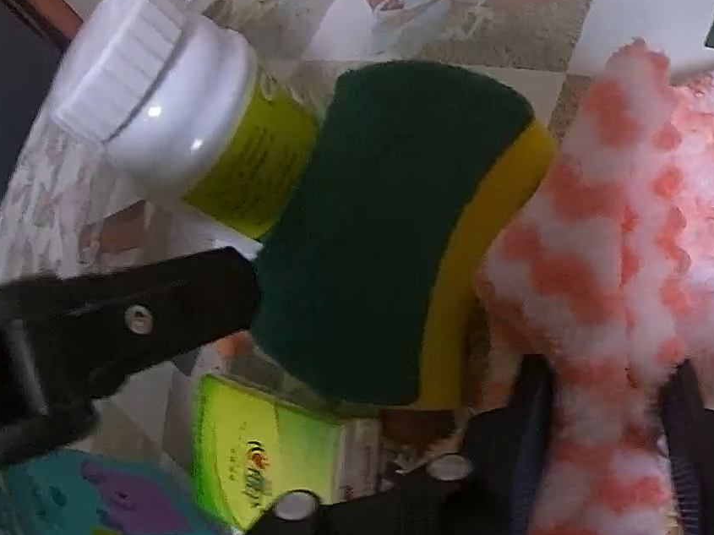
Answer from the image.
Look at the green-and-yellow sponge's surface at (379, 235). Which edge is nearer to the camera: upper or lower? The lower edge.
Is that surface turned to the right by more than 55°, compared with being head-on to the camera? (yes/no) No.
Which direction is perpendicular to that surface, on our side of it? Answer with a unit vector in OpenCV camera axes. x=-0.56, y=-0.26, z=-0.79
